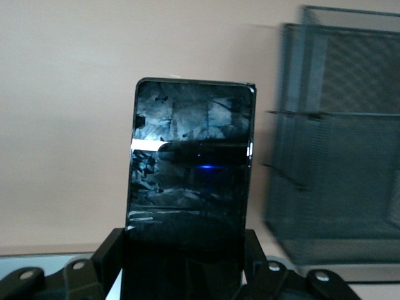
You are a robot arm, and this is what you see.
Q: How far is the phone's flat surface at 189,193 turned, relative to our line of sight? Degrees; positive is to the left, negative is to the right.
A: 5
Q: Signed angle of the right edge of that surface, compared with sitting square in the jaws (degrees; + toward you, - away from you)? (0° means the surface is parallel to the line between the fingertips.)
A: 3
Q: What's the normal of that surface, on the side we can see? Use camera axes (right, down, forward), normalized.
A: (-0.05, 0.00, -1.00)
